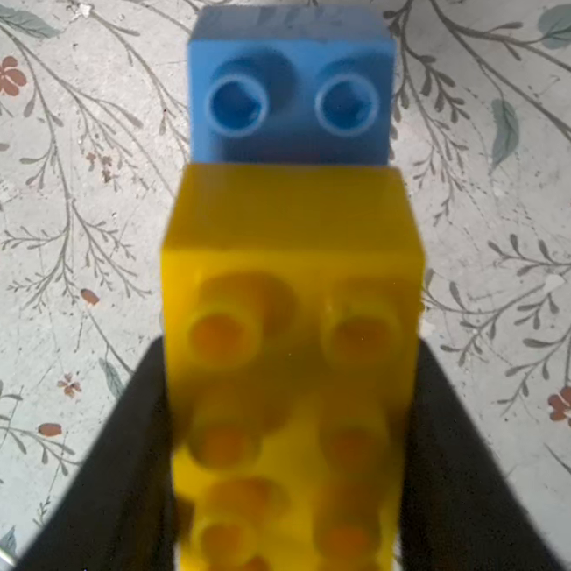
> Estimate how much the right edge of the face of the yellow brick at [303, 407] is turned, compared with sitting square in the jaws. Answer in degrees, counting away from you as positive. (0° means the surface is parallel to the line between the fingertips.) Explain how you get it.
Normal (right, down, forward): x=-0.03, y=0.49, z=-0.87
Line between the fingertips: x=1.00, y=0.01, z=-0.02
Result: 0
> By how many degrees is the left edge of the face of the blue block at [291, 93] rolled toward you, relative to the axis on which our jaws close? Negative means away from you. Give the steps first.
Normal (right, down, forward): x=0.00, y=0.54, z=-0.84
Line between the fingertips: x=1.00, y=0.01, z=-0.02
Result: 1
